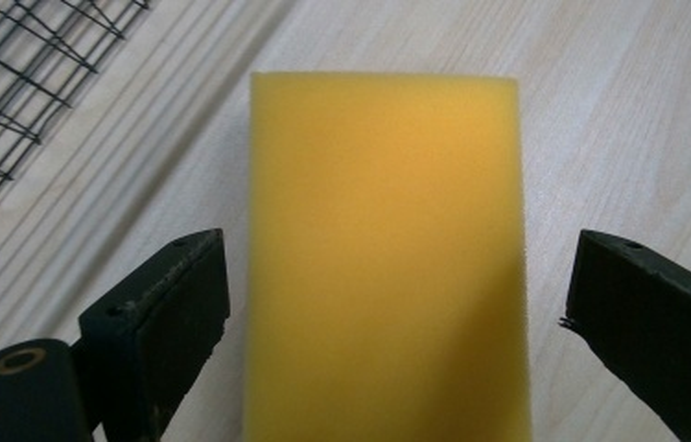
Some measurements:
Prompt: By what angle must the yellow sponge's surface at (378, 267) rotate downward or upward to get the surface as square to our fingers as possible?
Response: Turn it 23° downward

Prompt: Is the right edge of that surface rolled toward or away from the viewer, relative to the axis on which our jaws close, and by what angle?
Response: 5° away from the viewer

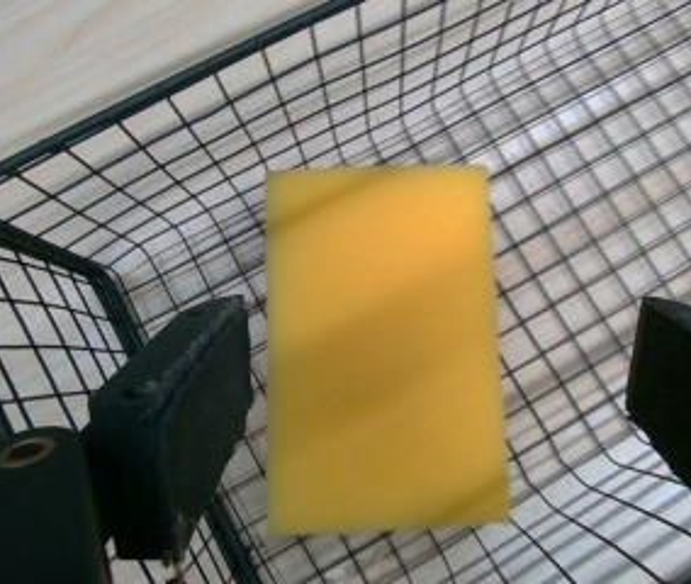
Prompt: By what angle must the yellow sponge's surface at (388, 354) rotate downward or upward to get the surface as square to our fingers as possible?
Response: Turn it 28° downward

